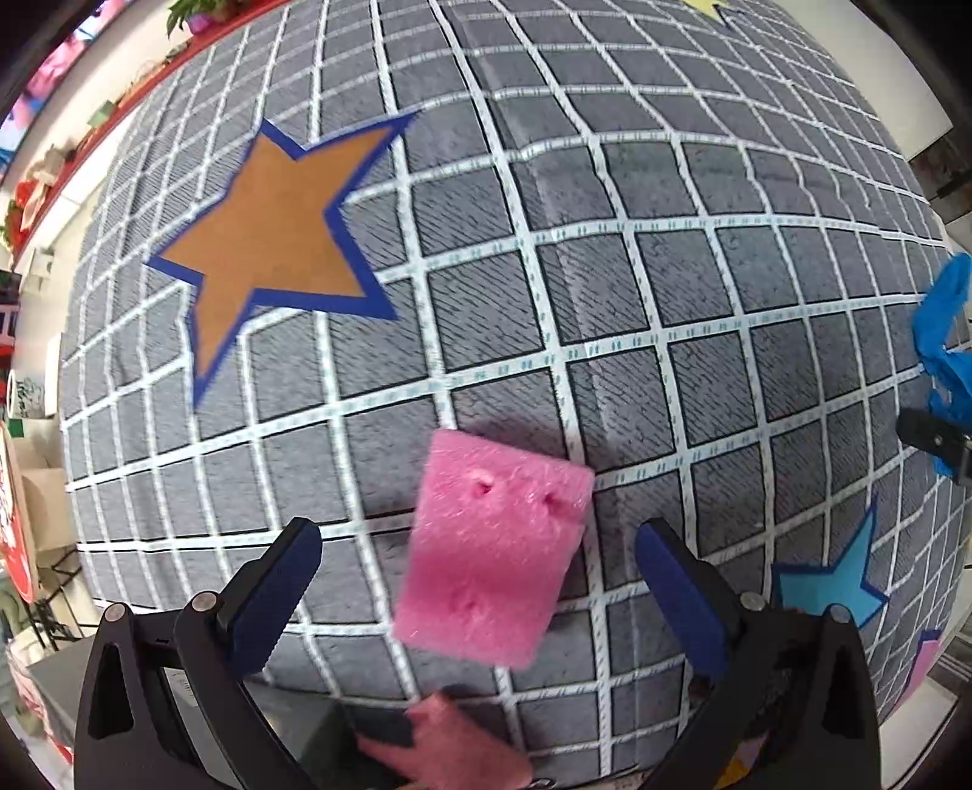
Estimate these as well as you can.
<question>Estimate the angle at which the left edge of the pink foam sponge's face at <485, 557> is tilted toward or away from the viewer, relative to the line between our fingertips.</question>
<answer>Away from the viewer by 7°.</answer>
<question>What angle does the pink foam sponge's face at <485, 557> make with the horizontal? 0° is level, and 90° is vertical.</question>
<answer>1°.</answer>
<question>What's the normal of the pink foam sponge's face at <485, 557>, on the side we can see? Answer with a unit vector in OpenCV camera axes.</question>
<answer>(-0.09, -0.05, -0.99)</answer>
